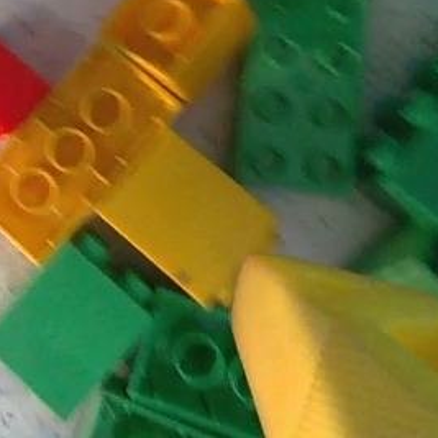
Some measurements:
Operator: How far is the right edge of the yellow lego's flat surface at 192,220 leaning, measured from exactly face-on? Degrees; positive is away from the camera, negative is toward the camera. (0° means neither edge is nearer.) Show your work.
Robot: Normal (right, down, forward): [0.21, 0.12, -0.97]
Result: 10
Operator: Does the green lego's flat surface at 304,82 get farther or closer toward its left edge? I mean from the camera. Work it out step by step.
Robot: Normal (right, down, forward): [0.18, 0.14, -0.97]
Result: Closer.
